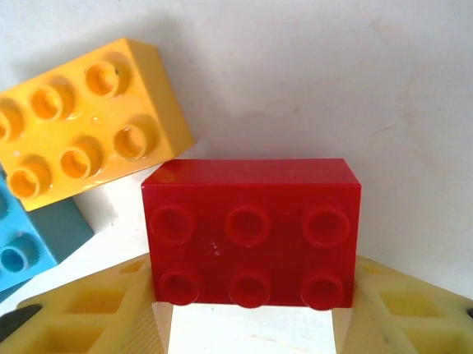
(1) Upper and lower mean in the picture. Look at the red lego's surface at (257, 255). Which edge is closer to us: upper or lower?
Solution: Upper
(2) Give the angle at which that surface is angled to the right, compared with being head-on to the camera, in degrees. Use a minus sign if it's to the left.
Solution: -3
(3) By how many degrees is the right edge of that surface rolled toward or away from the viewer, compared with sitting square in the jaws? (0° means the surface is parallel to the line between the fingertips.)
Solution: 4 degrees toward
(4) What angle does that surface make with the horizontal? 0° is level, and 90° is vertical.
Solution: 2 degrees
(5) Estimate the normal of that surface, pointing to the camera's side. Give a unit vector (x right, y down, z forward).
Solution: [-0.11, 0.29, -0.95]
